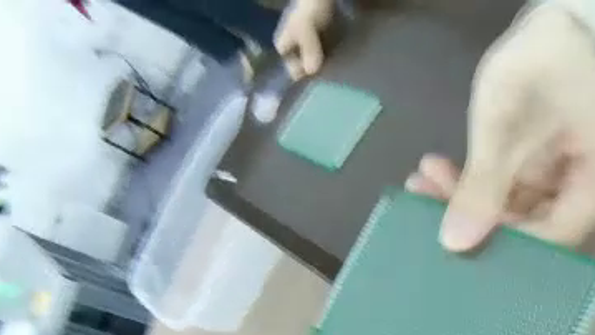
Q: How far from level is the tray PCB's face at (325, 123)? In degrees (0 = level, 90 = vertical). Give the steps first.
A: Normal (right, down, forward): x=-0.65, y=-0.45, z=-0.61
Up: x=-0.67, y=-0.47, z=-0.58
Result: 2 deg
